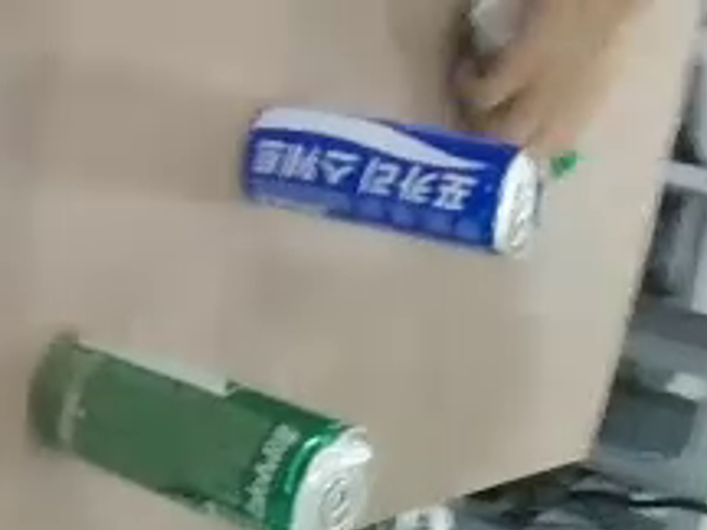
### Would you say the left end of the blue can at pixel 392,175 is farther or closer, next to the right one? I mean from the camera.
Farther.

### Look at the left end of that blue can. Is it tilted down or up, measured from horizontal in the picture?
Up.

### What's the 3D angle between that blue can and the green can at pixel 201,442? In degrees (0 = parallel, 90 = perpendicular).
1°.

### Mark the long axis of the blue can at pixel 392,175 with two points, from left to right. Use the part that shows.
245,148 and 538,209

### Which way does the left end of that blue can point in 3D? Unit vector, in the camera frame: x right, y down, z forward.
x=-0.86, y=-0.21, z=0.47

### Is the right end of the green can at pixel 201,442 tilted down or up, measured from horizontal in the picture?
Down.

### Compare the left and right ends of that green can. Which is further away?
Left.

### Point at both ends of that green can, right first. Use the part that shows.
369,503 and 32,386

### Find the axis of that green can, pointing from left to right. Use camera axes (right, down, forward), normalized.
x=0.86, y=0.23, z=-0.46

